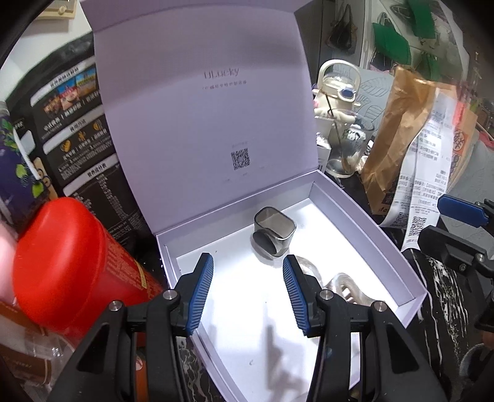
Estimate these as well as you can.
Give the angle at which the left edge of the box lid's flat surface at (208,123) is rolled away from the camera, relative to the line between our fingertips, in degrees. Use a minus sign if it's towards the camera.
-25
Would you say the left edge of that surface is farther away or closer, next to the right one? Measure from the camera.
Closer.
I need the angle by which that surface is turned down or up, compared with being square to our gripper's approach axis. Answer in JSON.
{"direction": "down", "degrees": 11}
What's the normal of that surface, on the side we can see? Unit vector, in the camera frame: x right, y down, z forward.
x=0.43, y=0.37, z=-0.82
